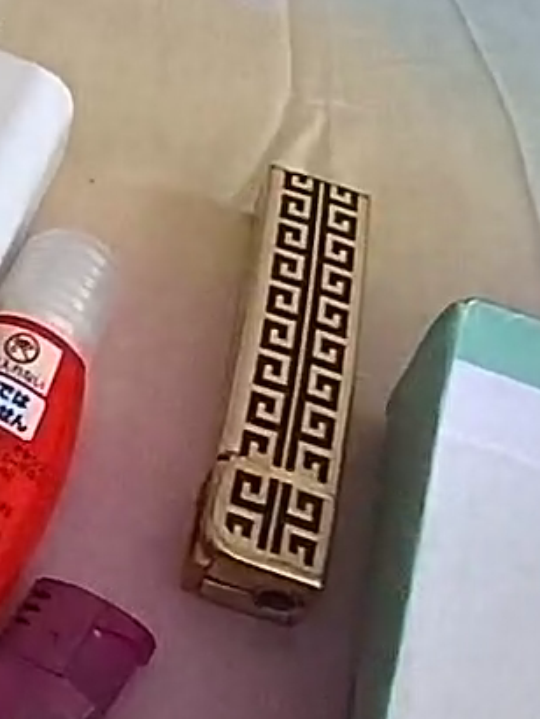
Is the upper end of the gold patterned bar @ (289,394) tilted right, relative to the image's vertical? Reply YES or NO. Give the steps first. Ends: upper (316,173); lower (247,614)
Result: YES
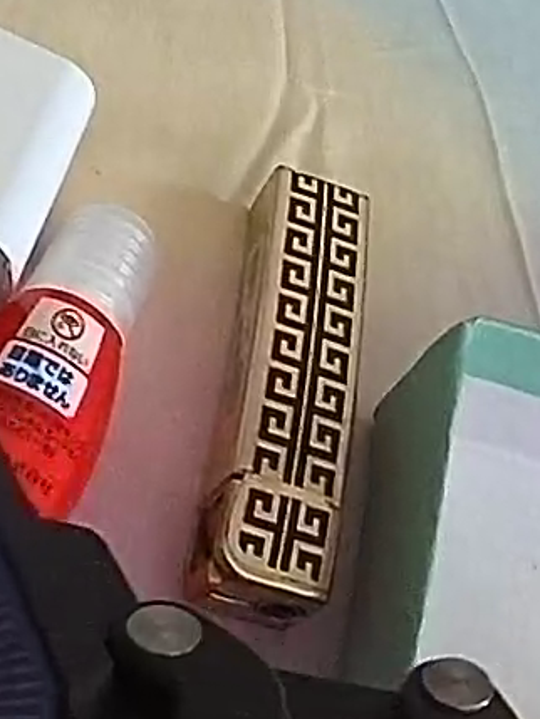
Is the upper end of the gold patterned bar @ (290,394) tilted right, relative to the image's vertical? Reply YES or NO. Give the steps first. Ends: upper (313,168); lower (248,616)
Result: YES
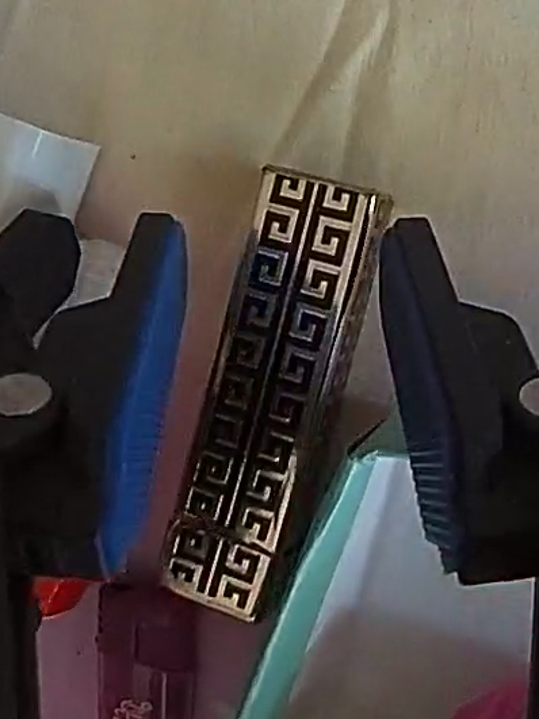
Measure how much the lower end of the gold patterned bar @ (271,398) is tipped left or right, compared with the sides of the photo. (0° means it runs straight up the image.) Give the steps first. Ends: lower (212,612); upper (327,180)
Result: 15 degrees left
